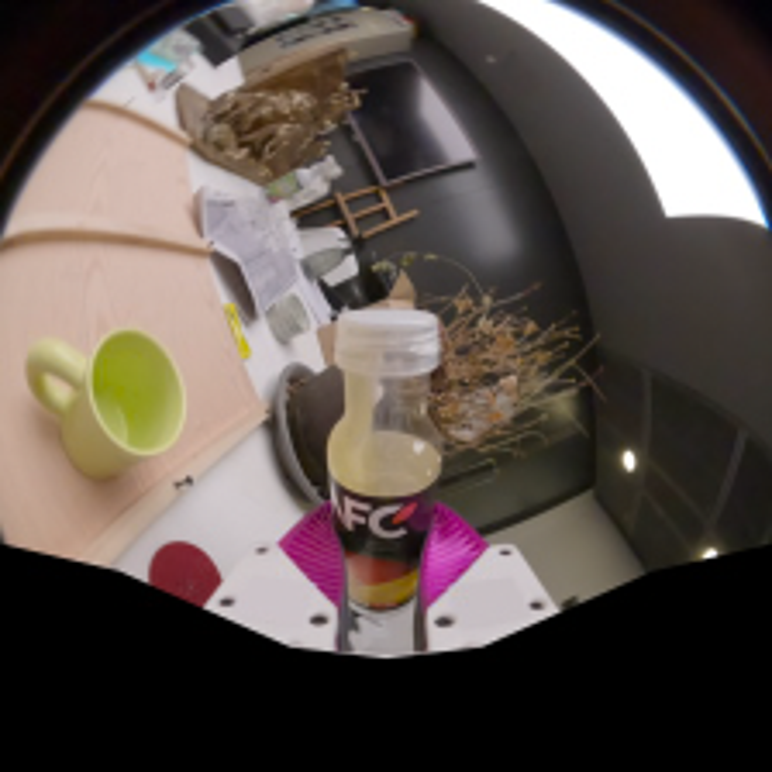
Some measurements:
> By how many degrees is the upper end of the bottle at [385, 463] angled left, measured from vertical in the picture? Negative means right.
-1
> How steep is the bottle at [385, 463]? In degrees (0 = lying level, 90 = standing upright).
22 deg
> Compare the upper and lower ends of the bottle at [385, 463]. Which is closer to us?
Upper
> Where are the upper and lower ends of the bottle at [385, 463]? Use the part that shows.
[387, 310] and [384, 612]
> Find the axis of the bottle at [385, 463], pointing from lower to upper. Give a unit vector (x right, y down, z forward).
(0.01, -0.97, -0.23)
